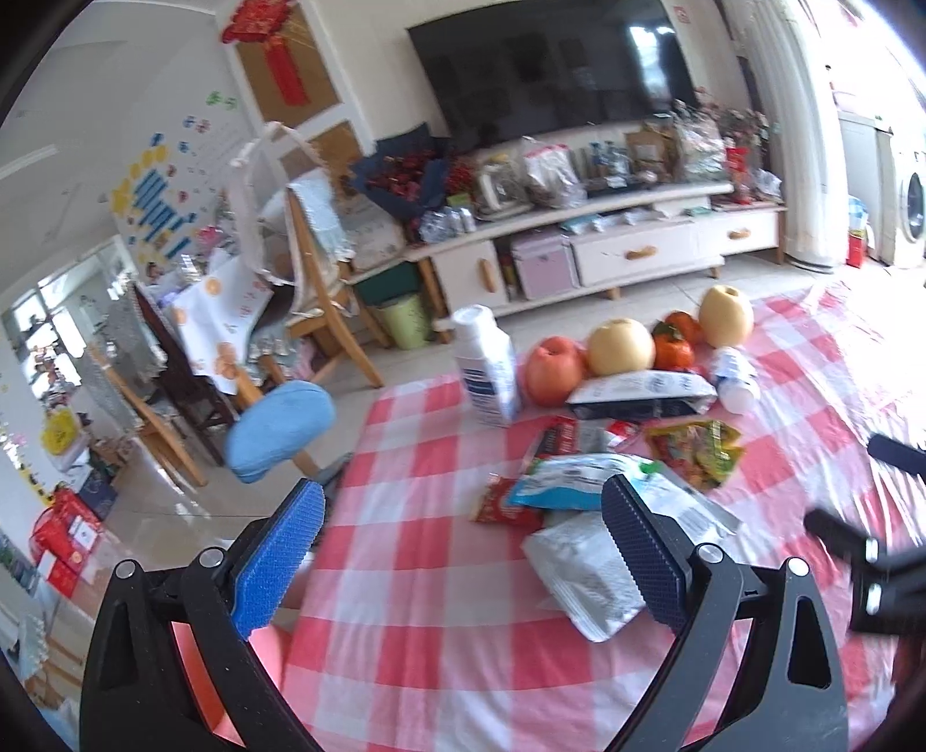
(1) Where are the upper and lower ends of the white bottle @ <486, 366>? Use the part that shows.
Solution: <467, 306> and <503, 427>
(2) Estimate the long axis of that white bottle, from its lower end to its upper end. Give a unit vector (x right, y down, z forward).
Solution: (-0.28, -0.84, -0.46)
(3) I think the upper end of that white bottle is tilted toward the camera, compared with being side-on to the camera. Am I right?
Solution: Yes
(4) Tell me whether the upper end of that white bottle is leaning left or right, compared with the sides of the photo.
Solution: Left
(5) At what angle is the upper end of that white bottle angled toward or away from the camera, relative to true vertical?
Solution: 5° away from the camera
